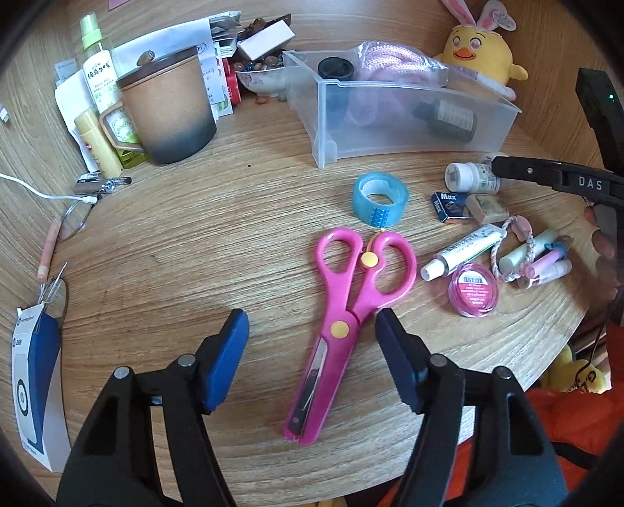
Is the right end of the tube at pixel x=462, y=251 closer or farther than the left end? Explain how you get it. Ends: right x=501, y=225; left x=421, y=276
Axis, left to right (right, down, forward): [0.91, -0.35, 0.21]
Result: Farther.
